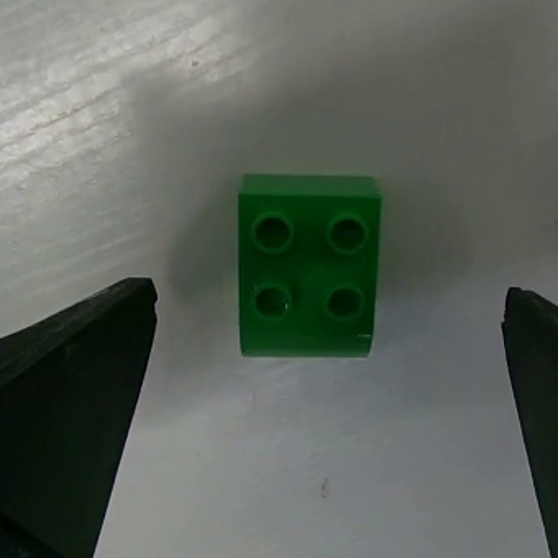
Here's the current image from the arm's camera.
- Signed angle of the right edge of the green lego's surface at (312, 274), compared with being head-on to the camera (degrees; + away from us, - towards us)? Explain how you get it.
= Normal (right, down, forward): (-0.05, 0.36, -0.93)
Result: 0
